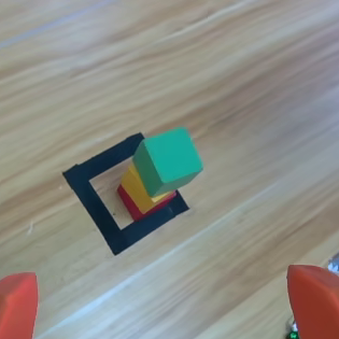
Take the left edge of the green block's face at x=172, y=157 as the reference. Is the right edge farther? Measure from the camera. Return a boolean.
true
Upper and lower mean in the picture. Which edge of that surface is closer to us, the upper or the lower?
the lower edge
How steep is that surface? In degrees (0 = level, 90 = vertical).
2 deg
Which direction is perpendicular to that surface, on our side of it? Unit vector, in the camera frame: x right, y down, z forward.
x=0.33, y=-0.33, z=-0.89
